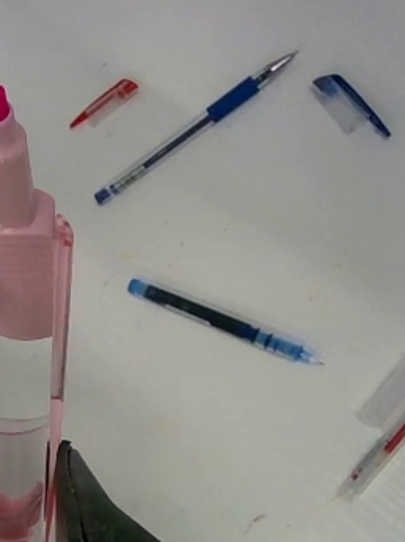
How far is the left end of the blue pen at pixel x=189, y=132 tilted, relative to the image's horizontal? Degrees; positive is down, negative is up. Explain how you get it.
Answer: Ends: left x=96, y=200; right x=296, y=53
Result: 36
